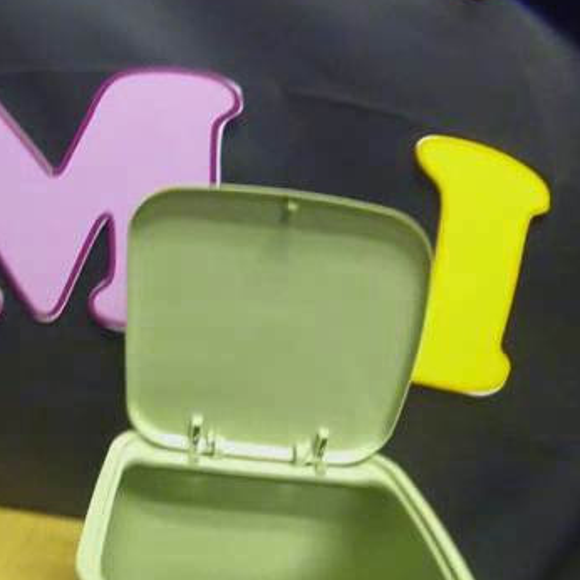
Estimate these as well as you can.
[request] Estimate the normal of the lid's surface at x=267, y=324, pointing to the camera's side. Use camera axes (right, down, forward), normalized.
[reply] (0.17, 0.25, -0.95)
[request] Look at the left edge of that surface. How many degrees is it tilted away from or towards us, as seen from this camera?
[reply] Towards us by 7°
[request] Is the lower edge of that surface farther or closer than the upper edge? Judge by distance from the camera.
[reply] Farther
